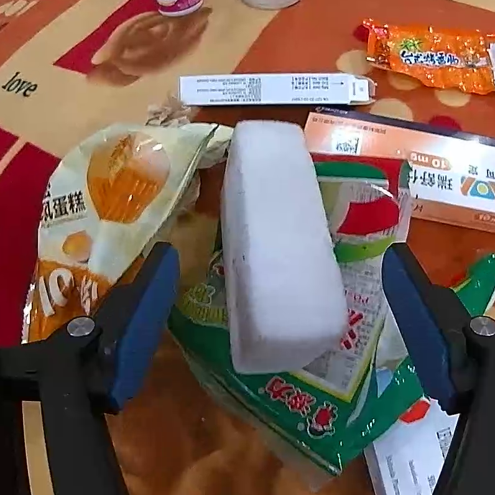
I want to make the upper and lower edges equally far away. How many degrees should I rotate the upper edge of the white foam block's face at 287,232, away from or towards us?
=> Turn it 29 degrees towards us
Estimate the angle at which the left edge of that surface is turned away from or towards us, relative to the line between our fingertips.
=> 3 degrees towards
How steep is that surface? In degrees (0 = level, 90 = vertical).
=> 6 degrees
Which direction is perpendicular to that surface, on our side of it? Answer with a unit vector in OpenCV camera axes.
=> x=0.00, y=-0.44, z=-0.90
